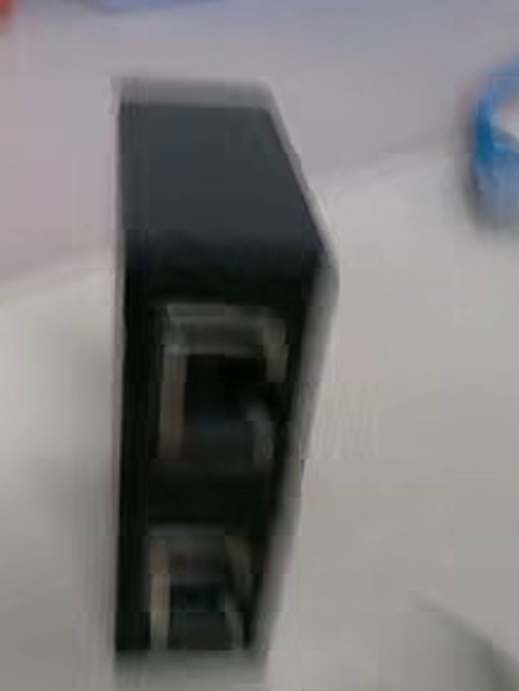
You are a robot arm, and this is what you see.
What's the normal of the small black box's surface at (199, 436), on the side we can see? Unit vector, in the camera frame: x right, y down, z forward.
x=0.11, y=0.53, z=-0.84
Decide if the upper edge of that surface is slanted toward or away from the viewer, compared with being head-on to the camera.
Toward
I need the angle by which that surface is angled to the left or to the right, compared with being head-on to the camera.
Right by 4 degrees
